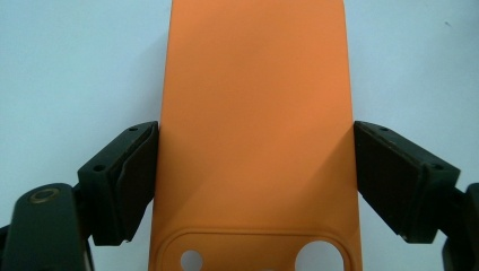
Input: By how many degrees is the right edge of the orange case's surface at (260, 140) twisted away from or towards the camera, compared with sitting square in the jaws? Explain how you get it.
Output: Normal (right, down, forward): (0.01, -0.19, -0.98)
Line between the fingertips: (1.00, 0.00, 0.00)
Result: 1° away from the camera
